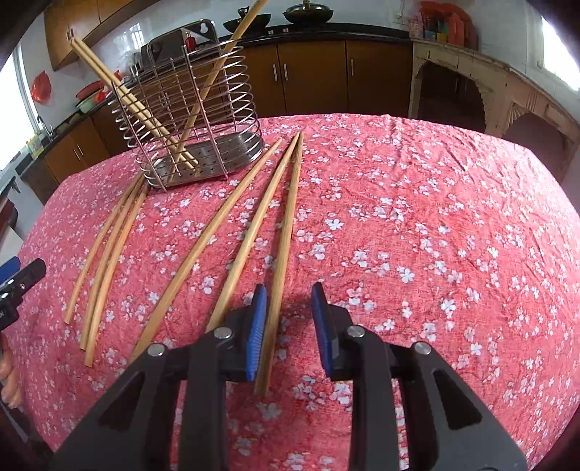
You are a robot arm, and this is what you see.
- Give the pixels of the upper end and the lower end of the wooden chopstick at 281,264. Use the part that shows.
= 303,132 and 260,395
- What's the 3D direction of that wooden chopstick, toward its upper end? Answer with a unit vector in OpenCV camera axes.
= [0.12, -0.79, 0.60]
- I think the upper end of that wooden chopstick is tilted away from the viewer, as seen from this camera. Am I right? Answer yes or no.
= yes
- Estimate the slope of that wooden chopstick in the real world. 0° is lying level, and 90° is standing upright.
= 1°
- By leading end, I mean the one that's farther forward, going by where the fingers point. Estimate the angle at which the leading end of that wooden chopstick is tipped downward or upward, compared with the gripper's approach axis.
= up by 38°
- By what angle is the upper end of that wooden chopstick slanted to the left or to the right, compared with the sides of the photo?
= right by 9°
